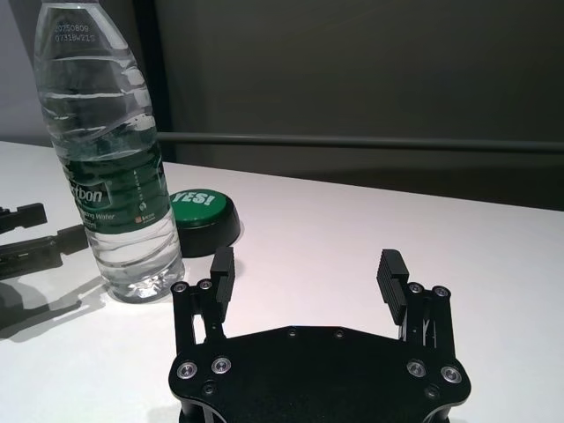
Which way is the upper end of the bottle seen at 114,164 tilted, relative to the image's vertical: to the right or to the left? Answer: To the left
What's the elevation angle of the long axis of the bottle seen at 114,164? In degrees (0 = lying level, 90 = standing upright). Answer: 90°
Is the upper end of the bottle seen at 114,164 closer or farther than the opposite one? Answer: Closer
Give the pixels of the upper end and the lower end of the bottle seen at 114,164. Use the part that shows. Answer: 70,0 and 150,300
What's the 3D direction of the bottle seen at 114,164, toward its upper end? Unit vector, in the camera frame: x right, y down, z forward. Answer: (0.00, -0.86, -0.50)
